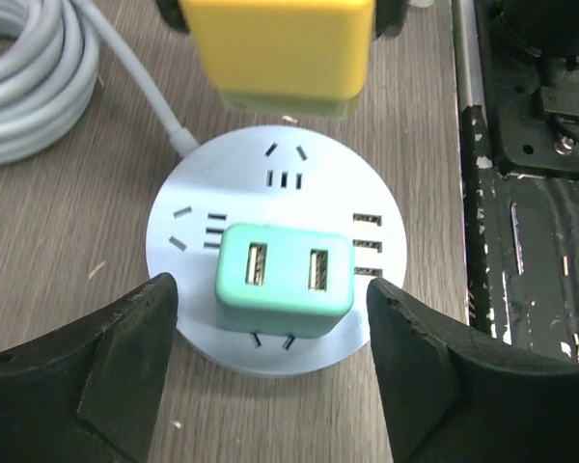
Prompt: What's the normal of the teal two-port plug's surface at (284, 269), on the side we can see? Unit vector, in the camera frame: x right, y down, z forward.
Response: [0.10, -0.37, -0.92]

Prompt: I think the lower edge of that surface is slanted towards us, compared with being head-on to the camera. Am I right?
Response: Yes

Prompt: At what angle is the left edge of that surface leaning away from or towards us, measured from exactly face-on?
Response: Towards us by 5°

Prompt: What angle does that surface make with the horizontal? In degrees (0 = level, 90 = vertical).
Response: 2°

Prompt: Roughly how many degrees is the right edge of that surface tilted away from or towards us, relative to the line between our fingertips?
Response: Away from us by 4°

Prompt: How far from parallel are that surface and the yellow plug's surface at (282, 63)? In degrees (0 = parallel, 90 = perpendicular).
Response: 87°

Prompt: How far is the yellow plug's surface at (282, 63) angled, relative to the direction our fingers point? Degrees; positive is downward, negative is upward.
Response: 15

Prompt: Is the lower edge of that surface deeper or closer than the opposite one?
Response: Deeper

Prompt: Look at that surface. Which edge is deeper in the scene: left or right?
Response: The left edge

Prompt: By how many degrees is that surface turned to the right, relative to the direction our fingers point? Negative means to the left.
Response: -10

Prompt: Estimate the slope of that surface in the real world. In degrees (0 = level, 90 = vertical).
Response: 86°

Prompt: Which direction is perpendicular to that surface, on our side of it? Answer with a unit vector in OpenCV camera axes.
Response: [-0.15, 0.89, -0.42]

